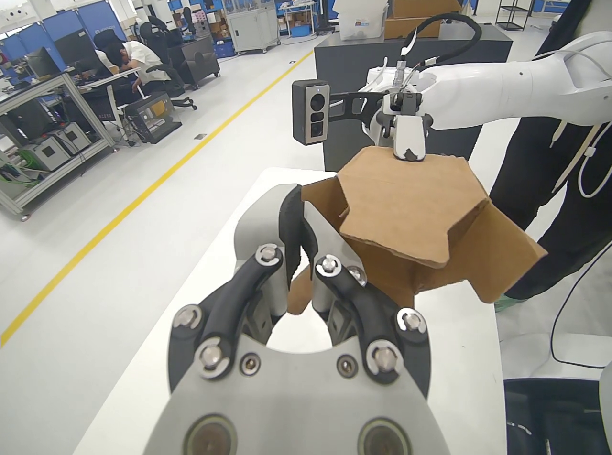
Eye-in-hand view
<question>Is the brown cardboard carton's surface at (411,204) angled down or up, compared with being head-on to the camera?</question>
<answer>Up.</answer>
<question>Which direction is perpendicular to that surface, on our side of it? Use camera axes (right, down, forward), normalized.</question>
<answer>[-0.05, -0.77, -0.63]</answer>
